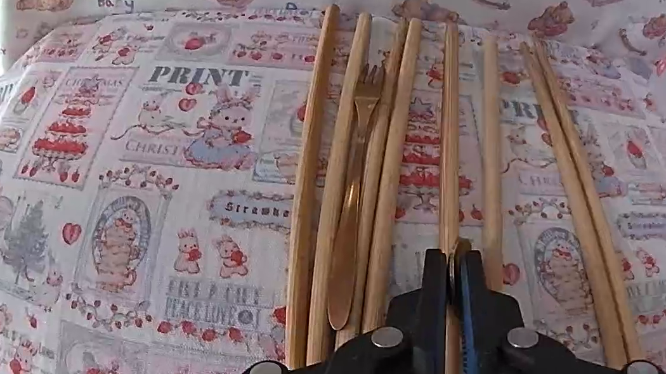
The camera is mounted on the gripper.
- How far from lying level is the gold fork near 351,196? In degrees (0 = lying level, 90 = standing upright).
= 1 deg
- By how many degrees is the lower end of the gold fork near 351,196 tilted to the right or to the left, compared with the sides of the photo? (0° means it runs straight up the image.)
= left by 8 deg
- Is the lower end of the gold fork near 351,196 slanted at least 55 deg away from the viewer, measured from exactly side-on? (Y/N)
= N
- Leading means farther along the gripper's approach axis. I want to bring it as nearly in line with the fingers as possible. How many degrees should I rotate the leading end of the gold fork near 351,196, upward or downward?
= turn it down by 38 deg
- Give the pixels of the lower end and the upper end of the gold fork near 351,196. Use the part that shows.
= 338,329 and 373,63
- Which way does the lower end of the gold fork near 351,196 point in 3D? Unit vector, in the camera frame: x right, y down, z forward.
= (-0.15, 0.84, -0.53)
